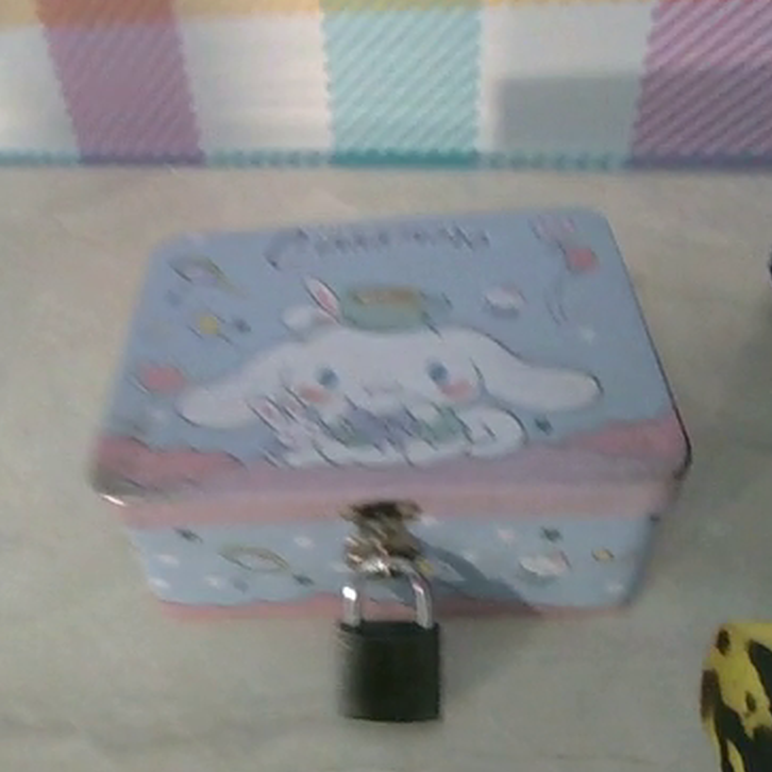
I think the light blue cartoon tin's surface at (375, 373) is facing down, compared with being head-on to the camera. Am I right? No.
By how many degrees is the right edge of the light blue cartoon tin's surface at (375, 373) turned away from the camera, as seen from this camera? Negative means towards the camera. -4
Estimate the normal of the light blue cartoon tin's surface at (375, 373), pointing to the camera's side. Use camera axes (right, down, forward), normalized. x=-0.04, y=-0.67, z=-0.74
